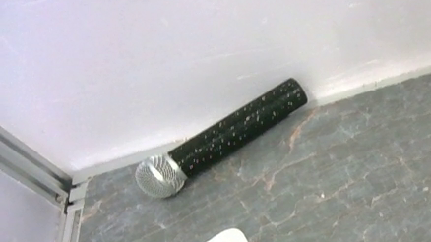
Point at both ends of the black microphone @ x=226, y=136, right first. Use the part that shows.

x=302, y=89 and x=142, y=188

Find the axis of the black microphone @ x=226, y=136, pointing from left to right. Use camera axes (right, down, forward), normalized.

x=0.82, y=-0.56, z=0.10

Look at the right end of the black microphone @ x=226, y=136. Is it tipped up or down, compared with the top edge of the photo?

Up

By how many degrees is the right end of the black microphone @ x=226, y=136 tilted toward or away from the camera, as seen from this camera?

Away by 6 degrees

